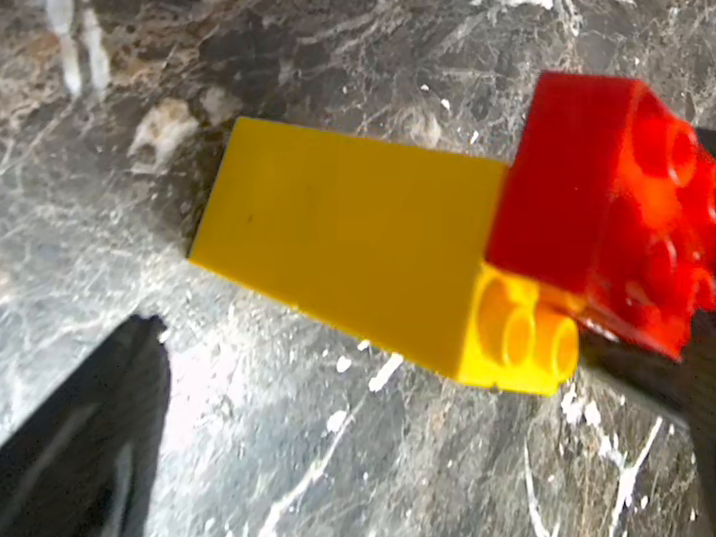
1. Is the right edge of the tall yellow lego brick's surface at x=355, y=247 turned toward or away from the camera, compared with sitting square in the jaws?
Toward.
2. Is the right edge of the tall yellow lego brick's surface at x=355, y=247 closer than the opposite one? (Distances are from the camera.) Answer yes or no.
Yes.
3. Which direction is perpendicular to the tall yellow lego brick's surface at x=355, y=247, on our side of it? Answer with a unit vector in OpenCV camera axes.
x=-0.68, y=-0.13, z=-0.72
